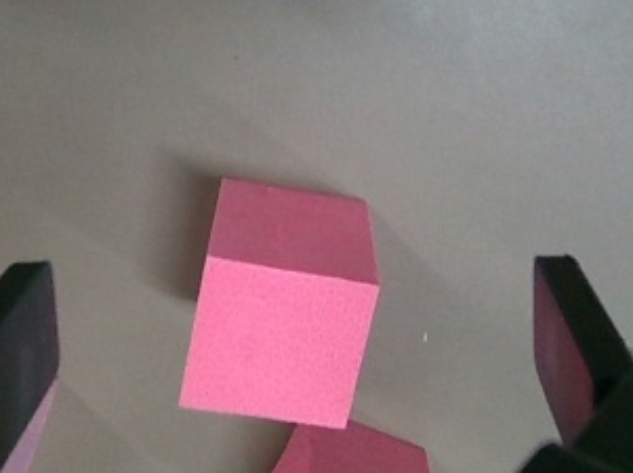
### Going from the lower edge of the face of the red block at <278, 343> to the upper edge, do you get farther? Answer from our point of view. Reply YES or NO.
NO

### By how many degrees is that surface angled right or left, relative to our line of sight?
0 degrees

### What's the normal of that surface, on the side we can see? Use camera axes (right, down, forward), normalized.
[0.03, 0.50, -0.86]

